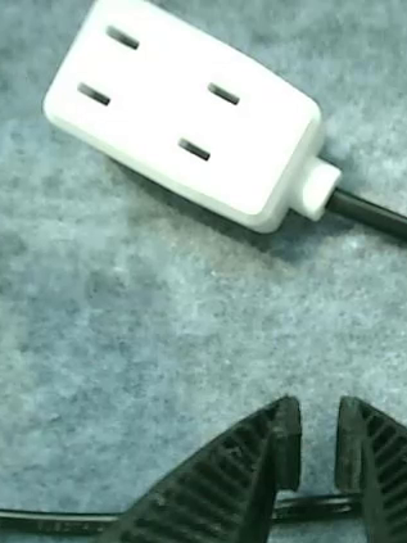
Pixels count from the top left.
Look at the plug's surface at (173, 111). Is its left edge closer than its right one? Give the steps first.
Normal (right, down, forward): x=-0.26, y=-0.04, z=-0.96
Result: nope

